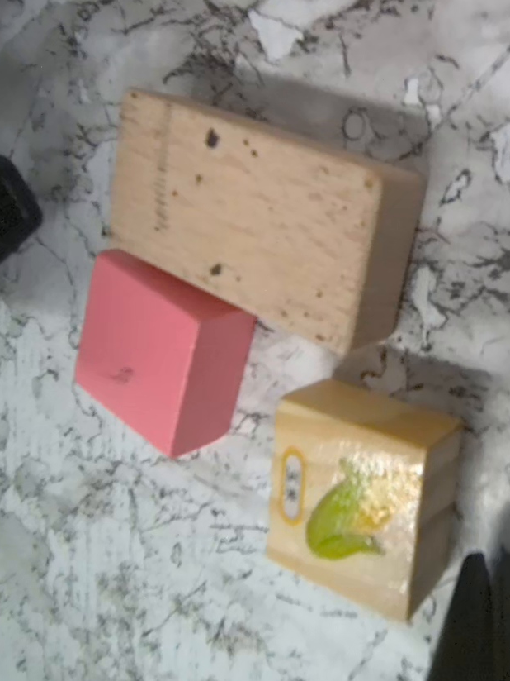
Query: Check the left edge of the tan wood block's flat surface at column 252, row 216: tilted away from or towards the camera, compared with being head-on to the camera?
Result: away
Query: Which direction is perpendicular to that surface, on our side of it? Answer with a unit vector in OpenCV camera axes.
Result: [-0.71, 0.19, -0.68]
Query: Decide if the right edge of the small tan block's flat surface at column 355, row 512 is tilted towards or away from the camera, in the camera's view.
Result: towards
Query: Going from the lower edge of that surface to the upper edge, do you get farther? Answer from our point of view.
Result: no
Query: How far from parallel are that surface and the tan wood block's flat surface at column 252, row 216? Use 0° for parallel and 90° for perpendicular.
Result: 1°
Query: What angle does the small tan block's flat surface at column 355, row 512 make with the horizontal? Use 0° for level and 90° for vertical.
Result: 1°
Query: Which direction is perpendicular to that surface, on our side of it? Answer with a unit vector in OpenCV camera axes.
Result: [-0.70, 0.18, -0.69]
